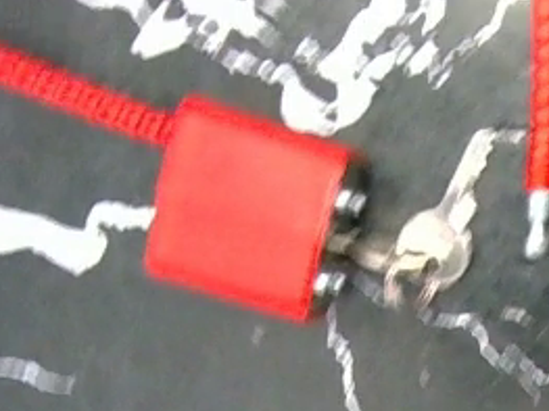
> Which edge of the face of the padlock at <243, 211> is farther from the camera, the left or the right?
left
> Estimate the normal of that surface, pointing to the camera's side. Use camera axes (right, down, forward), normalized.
(-0.29, -0.04, -0.96)
